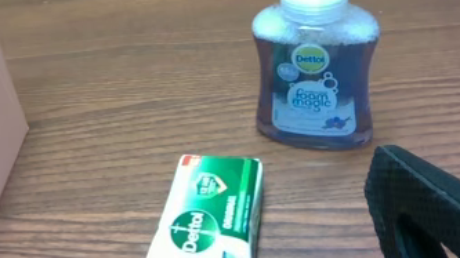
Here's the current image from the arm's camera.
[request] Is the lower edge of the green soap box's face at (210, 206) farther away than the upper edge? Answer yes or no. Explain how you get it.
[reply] Normal (right, down, forward): x=-0.04, y=-0.66, z=-0.75
Result: No
